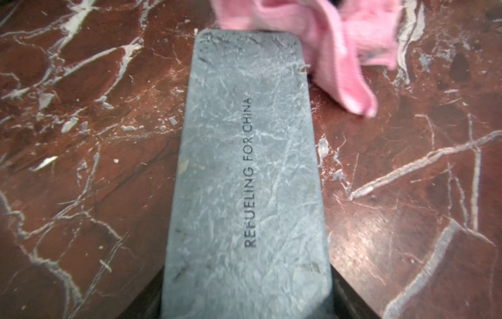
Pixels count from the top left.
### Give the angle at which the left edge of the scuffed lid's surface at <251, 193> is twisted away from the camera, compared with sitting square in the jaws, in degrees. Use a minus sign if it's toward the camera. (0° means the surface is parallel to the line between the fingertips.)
-2

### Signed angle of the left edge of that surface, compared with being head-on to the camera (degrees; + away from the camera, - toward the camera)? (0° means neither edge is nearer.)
-3

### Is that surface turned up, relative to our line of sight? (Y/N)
Y

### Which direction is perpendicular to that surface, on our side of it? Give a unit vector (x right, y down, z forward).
(0.06, -0.35, -0.93)

